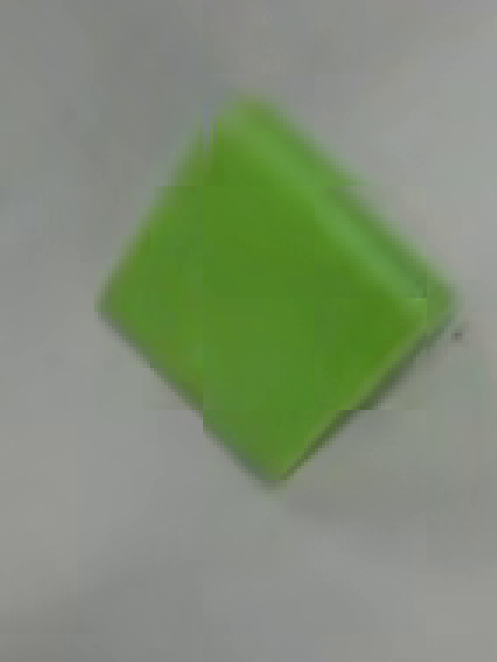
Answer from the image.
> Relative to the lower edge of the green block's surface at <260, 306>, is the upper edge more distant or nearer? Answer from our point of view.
Nearer
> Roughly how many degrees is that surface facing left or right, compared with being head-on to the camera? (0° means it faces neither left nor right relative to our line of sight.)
27° left
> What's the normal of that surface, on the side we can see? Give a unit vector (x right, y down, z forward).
x=-0.45, y=0.22, z=-0.86
